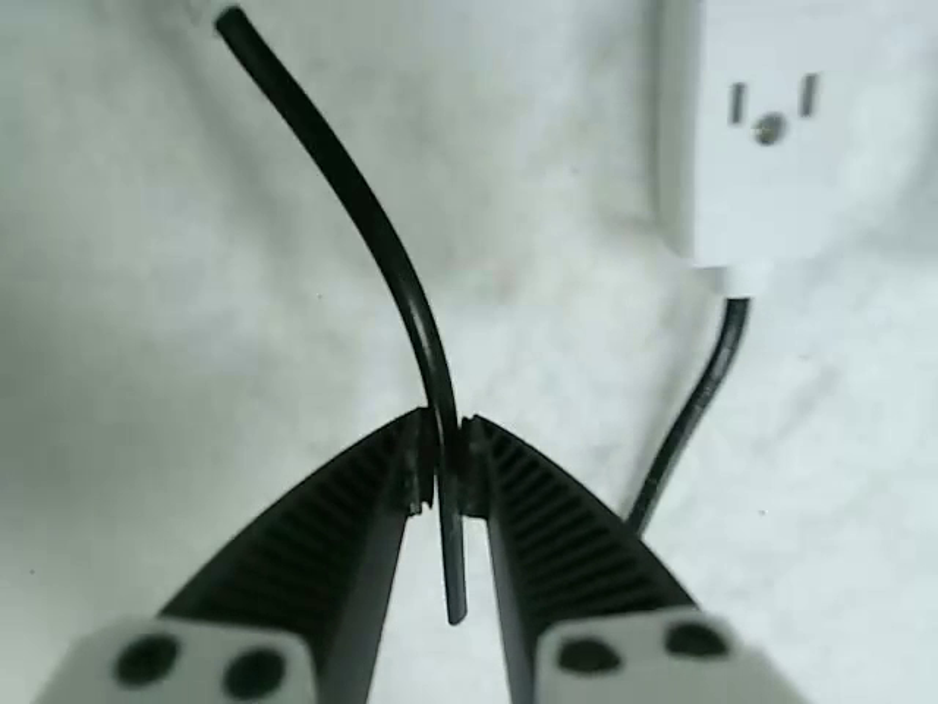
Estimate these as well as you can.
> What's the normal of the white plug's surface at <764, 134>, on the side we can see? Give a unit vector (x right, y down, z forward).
[0.04, 0.38, -0.92]
